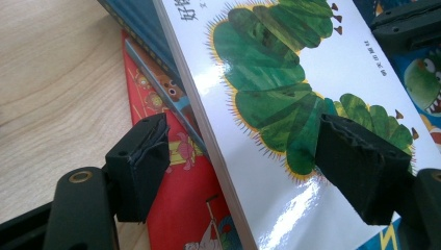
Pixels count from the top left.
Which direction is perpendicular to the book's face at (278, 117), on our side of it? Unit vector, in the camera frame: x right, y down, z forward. (0.29, -0.27, -0.92)
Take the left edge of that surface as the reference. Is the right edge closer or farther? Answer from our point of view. Farther
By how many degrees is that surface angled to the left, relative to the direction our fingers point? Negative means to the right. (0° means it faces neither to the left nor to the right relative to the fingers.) -20
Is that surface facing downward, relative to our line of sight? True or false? False
